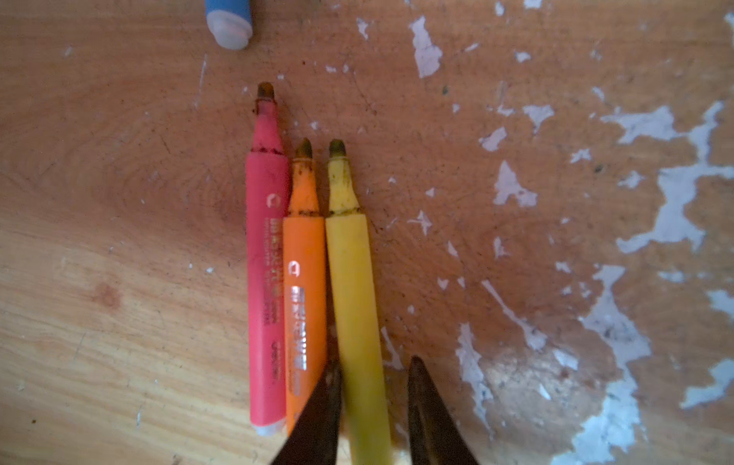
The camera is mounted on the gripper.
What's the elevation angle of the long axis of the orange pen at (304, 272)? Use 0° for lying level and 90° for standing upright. 3°
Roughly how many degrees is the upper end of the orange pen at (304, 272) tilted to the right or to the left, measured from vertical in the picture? 0°
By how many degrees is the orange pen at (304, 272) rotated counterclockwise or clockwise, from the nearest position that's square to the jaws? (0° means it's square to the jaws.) 0°
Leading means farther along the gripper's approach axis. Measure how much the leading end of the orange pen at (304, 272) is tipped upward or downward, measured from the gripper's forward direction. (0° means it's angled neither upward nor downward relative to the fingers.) 63° upward
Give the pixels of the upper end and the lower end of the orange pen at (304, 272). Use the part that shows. (305, 138) and (304, 431)
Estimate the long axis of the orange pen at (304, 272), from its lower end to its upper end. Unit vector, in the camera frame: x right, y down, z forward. x=0.00, y=-1.00, z=-0.03
